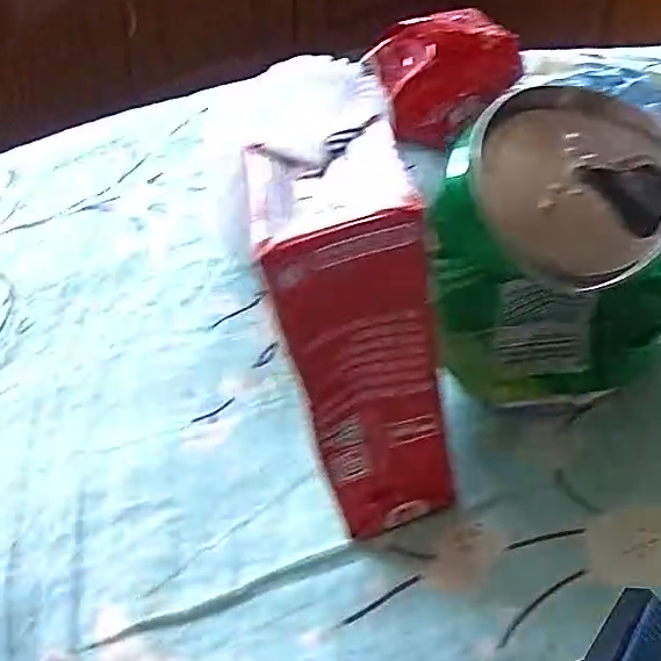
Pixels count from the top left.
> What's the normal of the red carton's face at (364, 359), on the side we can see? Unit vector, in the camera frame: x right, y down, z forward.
x=0.17, y=0.61, z=-0.78
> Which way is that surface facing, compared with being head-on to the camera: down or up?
down
